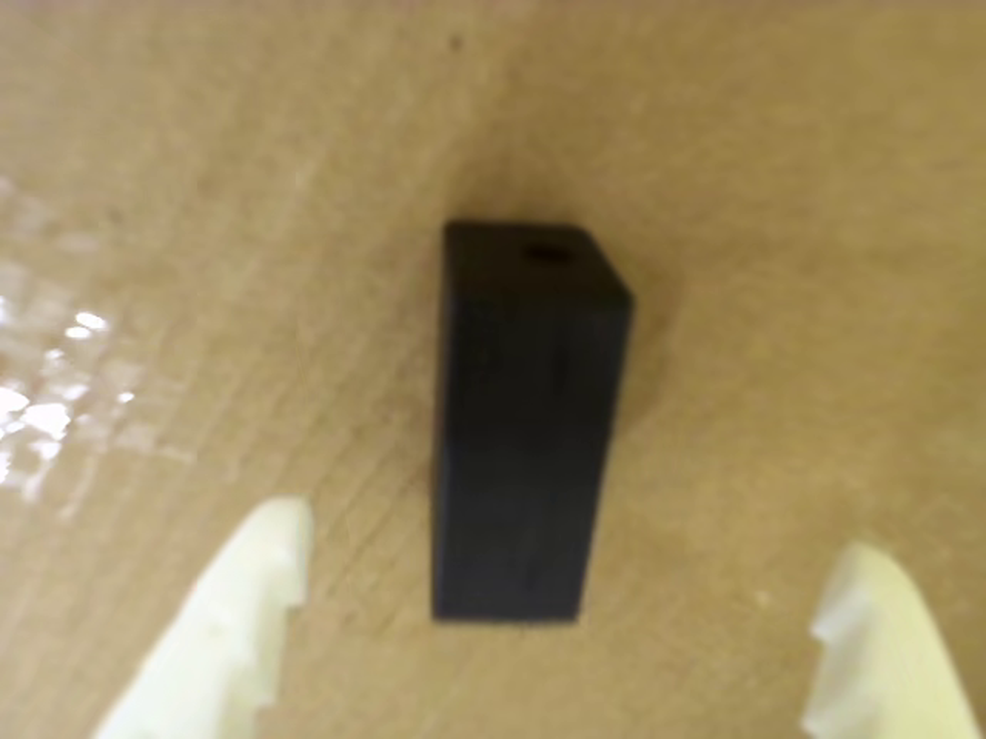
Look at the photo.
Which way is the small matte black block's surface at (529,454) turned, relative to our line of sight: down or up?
Down

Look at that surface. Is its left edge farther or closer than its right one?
Closer

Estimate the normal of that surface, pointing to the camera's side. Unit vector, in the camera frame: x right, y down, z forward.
x=0.11, y=0.53, z=-0.84

